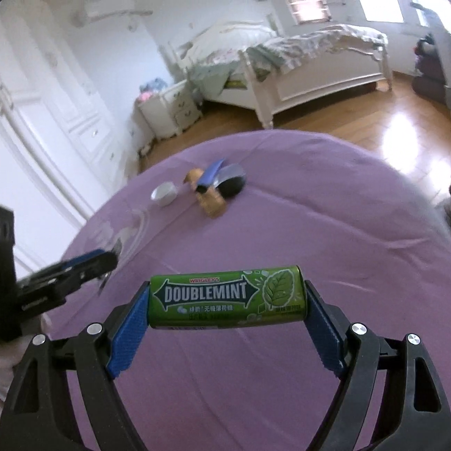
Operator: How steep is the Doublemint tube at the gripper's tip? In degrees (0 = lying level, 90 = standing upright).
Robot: 17 deg
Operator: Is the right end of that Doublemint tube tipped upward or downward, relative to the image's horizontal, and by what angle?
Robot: 4 deg up
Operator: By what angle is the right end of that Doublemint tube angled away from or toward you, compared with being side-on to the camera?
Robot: 5 deg toward
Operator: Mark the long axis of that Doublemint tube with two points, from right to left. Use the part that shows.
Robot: x=307, y=291 and x=145, y=303
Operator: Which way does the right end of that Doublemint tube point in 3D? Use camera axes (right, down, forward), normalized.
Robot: (0.99, -0.09, -0.05)
